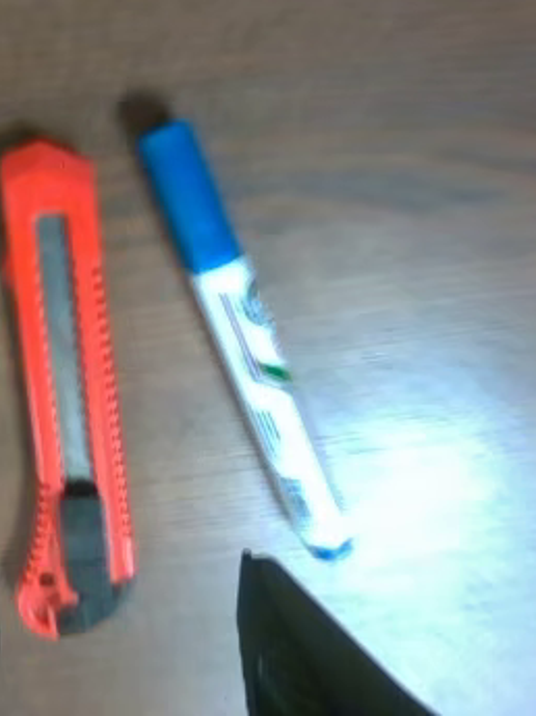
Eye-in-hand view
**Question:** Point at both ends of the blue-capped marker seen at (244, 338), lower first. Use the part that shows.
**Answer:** (331, 559) and (160, 126)

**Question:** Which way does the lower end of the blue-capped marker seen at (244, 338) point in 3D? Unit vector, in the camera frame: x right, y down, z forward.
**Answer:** (0.32, 0.86, 0.39)

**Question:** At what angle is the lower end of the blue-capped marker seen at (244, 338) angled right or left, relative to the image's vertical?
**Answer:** 21° right

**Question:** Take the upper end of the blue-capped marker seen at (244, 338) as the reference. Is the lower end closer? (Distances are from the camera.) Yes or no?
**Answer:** no

